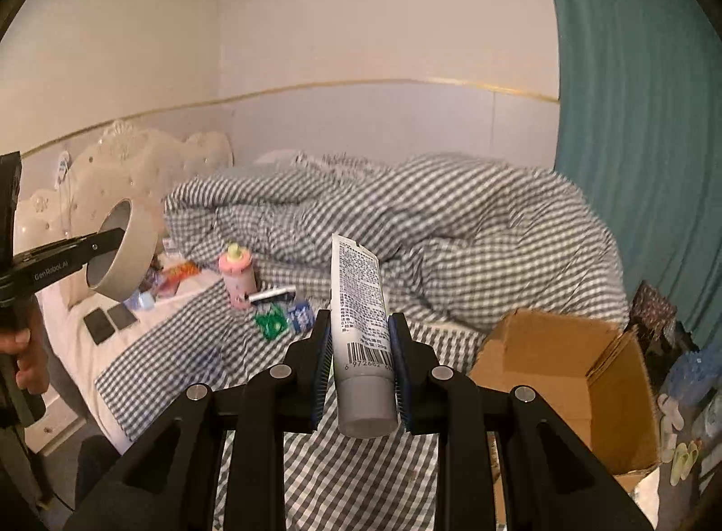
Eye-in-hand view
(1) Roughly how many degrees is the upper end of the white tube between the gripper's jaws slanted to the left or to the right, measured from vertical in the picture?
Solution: 5 deg left
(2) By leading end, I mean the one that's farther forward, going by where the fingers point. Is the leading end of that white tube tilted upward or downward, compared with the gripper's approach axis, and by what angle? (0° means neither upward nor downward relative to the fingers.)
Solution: 20 deg up
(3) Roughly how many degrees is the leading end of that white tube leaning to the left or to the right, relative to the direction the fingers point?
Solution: 4 deg left
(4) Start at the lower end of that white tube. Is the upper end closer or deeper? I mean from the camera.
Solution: deeper
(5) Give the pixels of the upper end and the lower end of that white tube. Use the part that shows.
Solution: 352,233 and 370,437
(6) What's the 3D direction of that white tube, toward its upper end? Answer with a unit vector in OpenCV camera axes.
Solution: x=-0.07, y=-0.62, z=0.78
